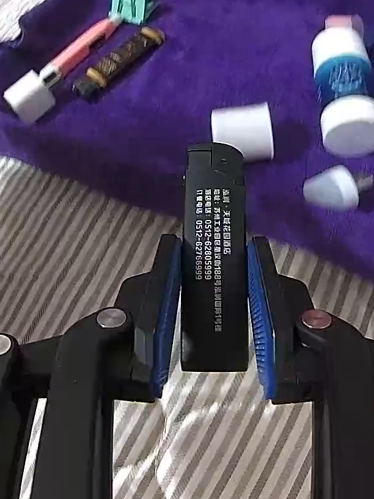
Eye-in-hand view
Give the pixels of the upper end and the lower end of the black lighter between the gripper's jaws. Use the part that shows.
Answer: (218,143) and (210,371)
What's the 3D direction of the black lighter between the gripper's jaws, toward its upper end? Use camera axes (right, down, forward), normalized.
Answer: x=0.06, y=-0.98, z=0.20
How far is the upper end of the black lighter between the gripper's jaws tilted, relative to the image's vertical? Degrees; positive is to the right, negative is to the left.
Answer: 2
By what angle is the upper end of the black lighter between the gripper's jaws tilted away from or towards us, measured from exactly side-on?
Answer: 12 degrees away from us.
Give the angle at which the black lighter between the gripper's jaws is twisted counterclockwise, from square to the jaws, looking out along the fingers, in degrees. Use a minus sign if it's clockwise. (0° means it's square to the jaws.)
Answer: -2
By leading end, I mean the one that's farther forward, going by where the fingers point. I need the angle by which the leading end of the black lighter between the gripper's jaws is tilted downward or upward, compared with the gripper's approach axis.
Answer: 48 degrees upward.
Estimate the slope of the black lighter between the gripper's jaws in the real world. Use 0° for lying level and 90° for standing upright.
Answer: 7 degrees.
